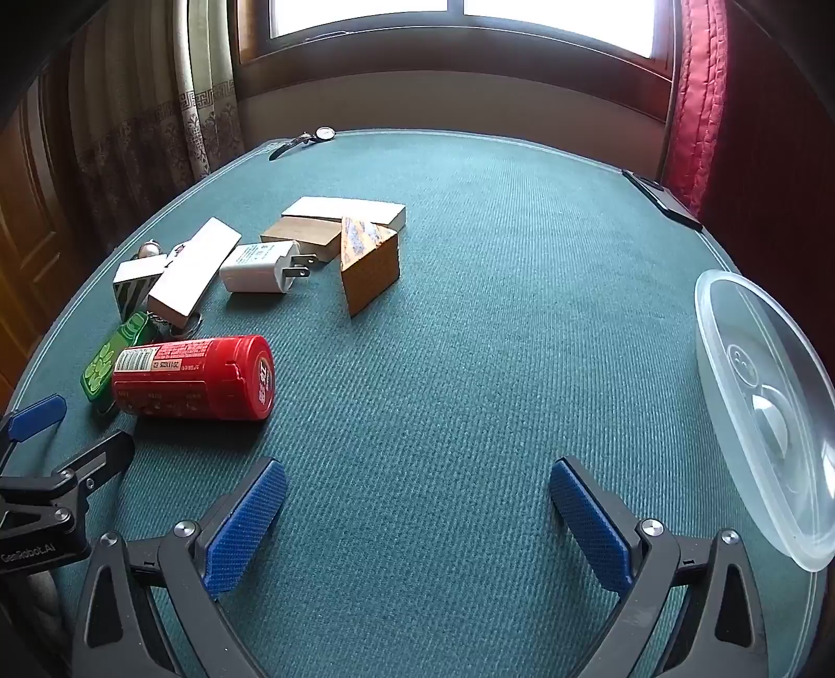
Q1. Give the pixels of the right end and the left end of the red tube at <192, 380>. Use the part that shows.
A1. <274, 378> and <111, 382>

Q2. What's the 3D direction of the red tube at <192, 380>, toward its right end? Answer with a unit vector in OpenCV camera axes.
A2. x=1.00, y=-0.03, z=0.05

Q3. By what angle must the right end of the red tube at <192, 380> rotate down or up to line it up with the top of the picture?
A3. turn it 1 deg down

